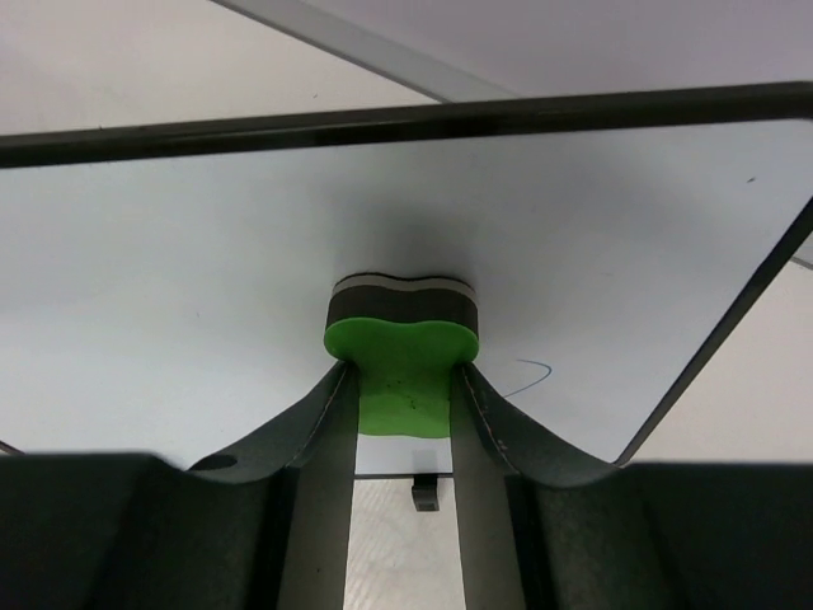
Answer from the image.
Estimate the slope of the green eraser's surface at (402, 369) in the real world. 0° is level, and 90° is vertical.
58 deg
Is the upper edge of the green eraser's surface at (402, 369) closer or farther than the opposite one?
closer
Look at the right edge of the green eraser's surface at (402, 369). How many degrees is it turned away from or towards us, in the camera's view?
6 deg towards
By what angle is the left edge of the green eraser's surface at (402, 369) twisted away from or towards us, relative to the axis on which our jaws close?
3 deg away
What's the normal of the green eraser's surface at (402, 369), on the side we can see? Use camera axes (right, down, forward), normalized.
(-0.05, 0.76, -0.65)
